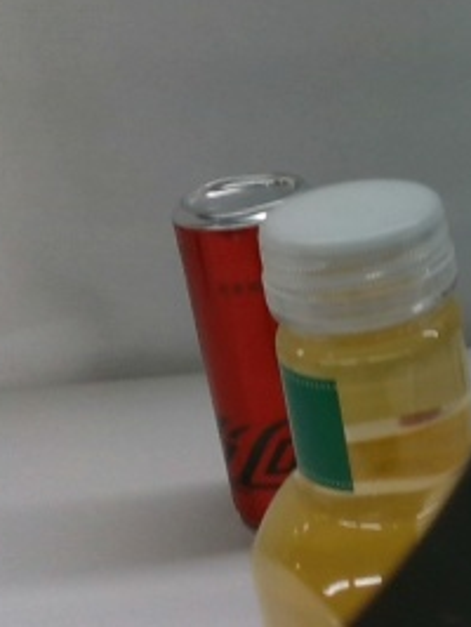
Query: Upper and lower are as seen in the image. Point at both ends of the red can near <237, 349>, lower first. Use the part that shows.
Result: <273, 522> and <202, 180>
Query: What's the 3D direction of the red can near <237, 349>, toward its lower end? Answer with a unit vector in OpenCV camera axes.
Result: x=0.19, y=0.90, z=0.40
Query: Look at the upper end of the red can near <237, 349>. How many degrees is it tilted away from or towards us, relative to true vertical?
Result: 1 deg towards us
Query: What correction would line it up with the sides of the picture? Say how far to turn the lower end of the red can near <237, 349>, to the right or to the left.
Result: turn it 12 deg to the left
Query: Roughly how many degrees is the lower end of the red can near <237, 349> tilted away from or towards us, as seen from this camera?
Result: 26 deg away from us
